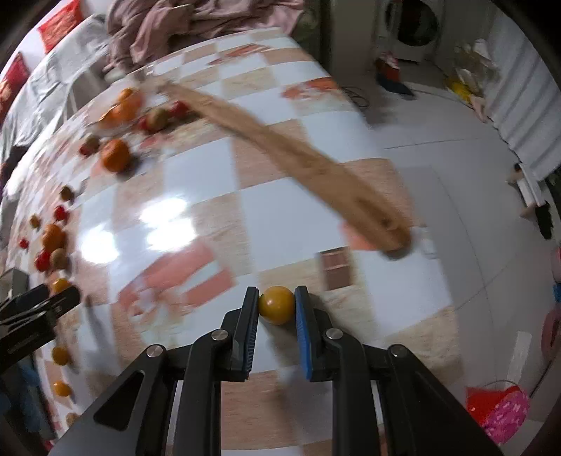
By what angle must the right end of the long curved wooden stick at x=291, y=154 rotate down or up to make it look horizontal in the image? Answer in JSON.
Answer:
{"turn": "up", "degrees": 34}
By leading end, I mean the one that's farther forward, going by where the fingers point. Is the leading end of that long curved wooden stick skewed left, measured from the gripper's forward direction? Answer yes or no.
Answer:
yes
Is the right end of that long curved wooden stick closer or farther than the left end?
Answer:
closer
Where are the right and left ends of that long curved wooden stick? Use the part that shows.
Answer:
x=406, y=248 and x=163, y=84
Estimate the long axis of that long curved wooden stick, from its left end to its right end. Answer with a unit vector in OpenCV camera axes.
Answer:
(0.70, 0.64, -0.32)
